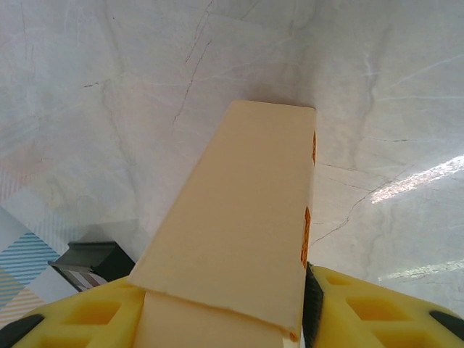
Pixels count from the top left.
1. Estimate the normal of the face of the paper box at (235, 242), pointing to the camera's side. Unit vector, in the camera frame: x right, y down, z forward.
[-0.02, -0.73, -0.68]
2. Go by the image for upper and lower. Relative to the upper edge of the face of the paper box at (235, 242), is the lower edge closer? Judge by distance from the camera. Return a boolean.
True
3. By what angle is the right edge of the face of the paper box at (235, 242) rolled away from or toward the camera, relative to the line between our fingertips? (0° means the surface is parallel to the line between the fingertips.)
1° toward the camera.
